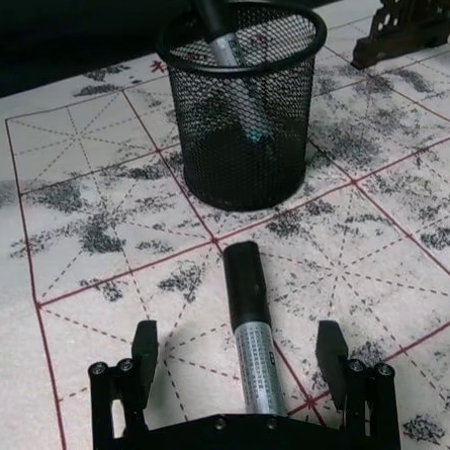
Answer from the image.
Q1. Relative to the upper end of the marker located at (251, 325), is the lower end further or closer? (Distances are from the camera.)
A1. Closer.

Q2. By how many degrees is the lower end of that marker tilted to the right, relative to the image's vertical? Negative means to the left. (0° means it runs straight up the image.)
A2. 8

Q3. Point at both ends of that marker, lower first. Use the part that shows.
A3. (265, 418) and (240, 242)

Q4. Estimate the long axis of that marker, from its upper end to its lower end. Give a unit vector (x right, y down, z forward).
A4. [0.09, 0.81, -0.58]

